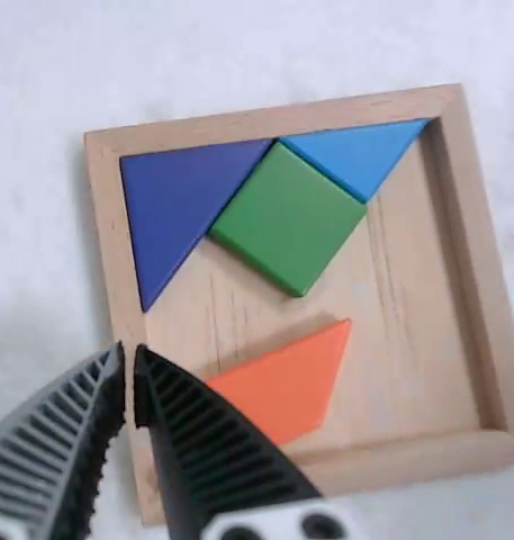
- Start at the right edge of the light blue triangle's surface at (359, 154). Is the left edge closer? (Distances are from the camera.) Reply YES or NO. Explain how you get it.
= Normal (right, down, forward): x=0.25, y=-0.12, z=-0.96
Result: YES
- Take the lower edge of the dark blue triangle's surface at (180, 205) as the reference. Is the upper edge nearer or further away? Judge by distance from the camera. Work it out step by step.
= Normal (right, down, forward): x=0.22, y=-0.09, z=-0.97
Result: further away
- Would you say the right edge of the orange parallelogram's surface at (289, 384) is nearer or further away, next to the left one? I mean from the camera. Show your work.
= Normal (right, down, forward): x=0.23, y=-0.08, z=-0.97
Result: further away
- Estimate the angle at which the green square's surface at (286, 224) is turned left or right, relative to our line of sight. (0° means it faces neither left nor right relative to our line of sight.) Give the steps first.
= Normal (right, down, forward): x=0.24, y=-0.08, z=-0.97
Result: 17° right
